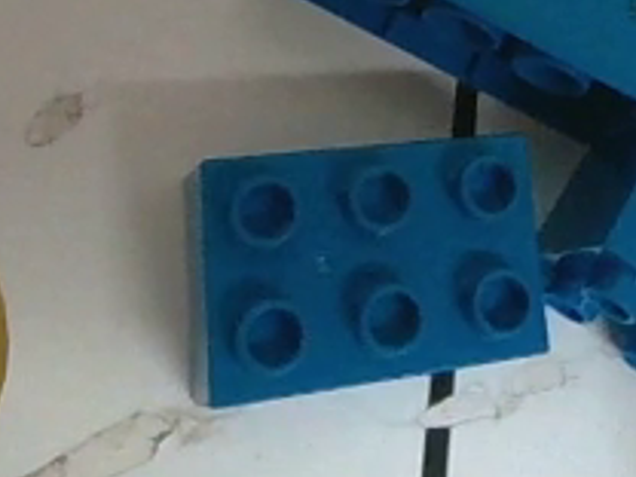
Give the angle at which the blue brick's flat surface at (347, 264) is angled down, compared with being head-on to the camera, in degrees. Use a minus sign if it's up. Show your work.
Normal (right, down, forward): x=0.19, y=-0.08, z=-0.98
Result: -3

